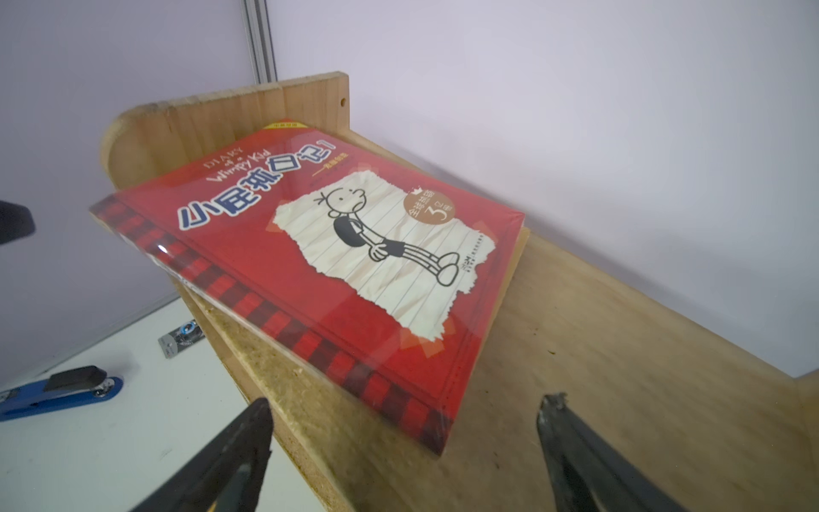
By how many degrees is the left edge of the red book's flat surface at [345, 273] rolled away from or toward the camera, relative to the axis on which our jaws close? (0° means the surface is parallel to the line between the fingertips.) 7 deg toward
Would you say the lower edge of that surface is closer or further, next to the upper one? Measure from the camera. closer
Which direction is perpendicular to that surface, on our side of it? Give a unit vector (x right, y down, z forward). x=0.14, y=-0.69, z=-0.71
